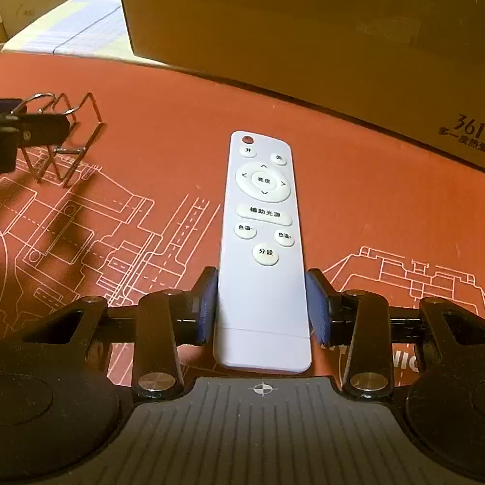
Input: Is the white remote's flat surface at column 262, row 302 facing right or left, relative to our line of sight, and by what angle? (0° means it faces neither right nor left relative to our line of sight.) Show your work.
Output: Normal (right, down, forward): x=0.14, y=-0.58, z=-0.80
Result: 12° right.
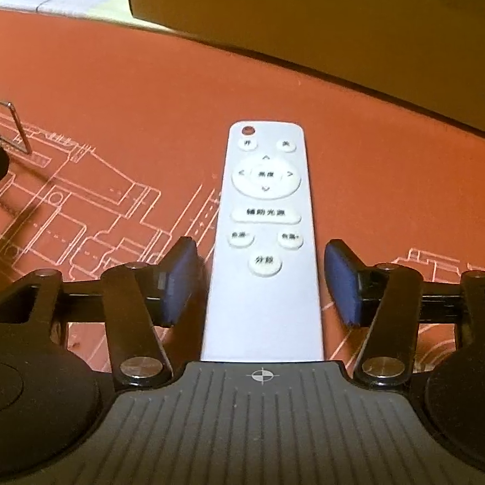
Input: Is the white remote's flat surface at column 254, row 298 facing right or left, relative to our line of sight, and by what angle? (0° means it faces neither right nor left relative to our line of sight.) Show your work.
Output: Normal (right, down, forward): x=0.04, y=-0.53, z=-0.85
Result: 4° right.
